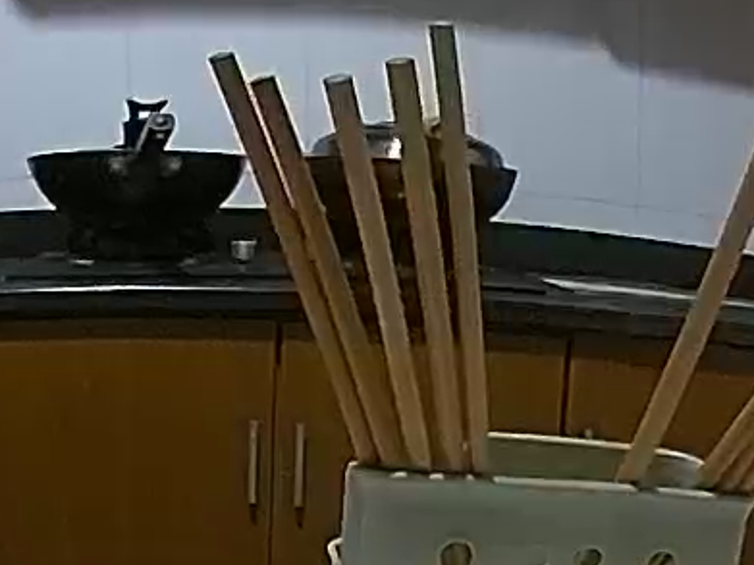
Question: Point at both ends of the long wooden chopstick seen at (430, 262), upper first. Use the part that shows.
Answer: (401, 57) and (451, 470)

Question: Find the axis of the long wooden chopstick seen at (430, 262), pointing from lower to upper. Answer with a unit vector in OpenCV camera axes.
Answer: [-0.11, -0.93, -0.35]

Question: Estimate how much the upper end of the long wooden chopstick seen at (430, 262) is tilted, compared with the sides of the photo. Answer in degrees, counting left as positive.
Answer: 7

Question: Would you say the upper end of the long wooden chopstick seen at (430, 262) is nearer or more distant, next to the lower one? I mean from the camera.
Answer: Nearer

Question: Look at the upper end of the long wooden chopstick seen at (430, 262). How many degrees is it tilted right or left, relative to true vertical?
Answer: 9° left

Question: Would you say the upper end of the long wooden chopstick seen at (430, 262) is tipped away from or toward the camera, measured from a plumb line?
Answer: Toward

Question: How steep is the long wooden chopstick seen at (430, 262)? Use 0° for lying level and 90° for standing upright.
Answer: 69°

